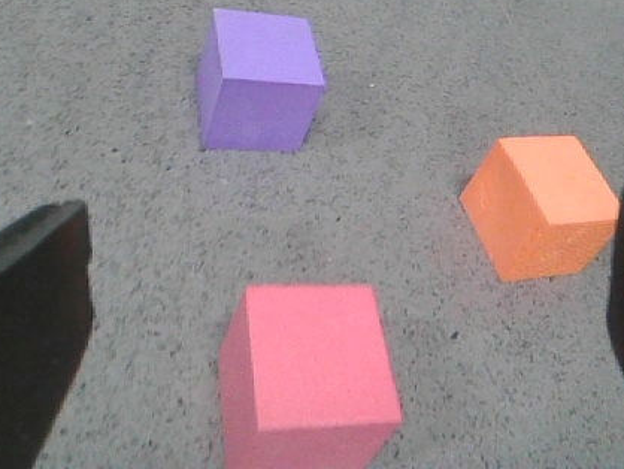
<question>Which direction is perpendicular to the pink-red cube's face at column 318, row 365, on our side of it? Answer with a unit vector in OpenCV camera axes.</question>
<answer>(0.25, -0.56, -0.79)</answer>
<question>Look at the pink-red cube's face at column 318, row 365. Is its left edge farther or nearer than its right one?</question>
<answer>Nearer</answer>
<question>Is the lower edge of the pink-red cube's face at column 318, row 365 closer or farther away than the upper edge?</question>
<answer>Closer</answer>
